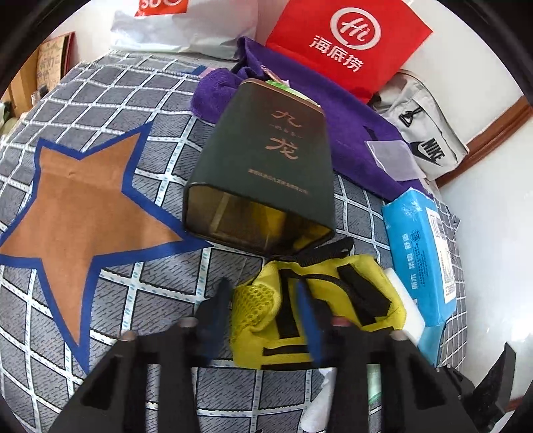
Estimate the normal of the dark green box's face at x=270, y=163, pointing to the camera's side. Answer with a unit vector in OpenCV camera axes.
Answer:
x=0.37, y=-0.42, z=-0.83
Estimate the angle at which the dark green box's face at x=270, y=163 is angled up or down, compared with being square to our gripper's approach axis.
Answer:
38 deg up
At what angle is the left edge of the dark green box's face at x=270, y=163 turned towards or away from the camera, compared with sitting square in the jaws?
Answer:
20 deg towards
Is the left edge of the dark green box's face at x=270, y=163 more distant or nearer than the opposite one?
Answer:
nearer
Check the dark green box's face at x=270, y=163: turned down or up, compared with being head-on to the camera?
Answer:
up
